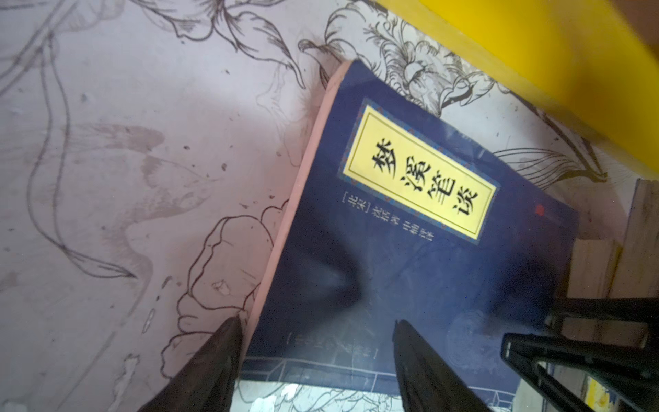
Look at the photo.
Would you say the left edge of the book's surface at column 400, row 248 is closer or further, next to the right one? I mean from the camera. closer
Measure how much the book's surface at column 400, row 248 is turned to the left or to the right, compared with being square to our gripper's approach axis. right by 19 degrees
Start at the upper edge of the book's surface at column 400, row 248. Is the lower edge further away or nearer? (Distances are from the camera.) further away
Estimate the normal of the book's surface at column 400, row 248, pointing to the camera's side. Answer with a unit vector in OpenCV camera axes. (0.37, 0.11, -0.92)
